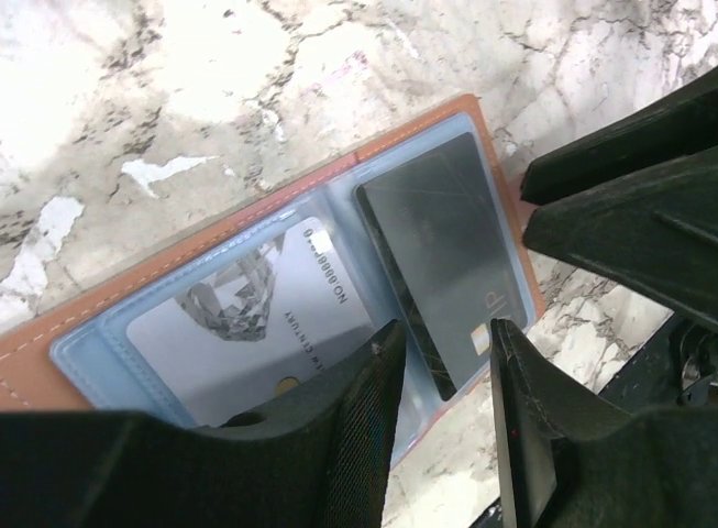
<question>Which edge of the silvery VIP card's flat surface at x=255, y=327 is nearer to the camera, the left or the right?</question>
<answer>left</answer>
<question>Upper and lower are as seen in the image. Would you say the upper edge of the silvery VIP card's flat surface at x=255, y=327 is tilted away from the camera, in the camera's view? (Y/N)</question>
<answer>N</answer>
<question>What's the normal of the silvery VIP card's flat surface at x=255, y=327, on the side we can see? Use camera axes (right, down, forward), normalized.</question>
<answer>(0.52, 0.10, -0.85)</answer>
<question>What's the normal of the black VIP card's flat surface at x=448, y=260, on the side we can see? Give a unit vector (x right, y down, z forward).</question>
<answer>(0.53, 0.09, -0.85)</answer>
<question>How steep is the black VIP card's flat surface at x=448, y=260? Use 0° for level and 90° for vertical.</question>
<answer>1°</answer>
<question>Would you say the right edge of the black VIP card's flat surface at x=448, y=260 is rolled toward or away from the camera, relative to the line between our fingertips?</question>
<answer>away</answer>
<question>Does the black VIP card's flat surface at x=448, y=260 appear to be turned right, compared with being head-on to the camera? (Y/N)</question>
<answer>Y</answer>
